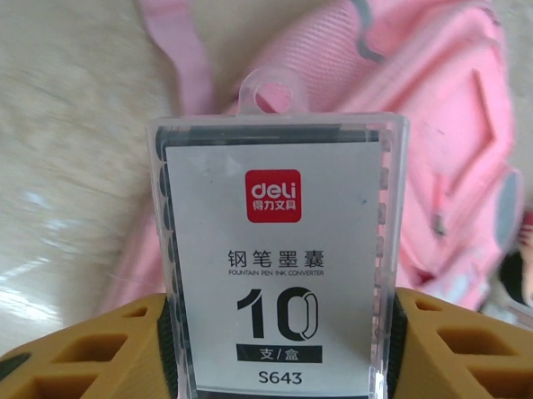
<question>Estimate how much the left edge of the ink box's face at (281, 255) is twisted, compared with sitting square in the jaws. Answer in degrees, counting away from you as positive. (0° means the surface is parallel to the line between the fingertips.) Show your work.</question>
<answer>Normal (right, down, forward): [-0.07, 0.27, -0.96]
Line between the fingertips: [1.00, 0.00, -0.05]
Result: 2</answer>
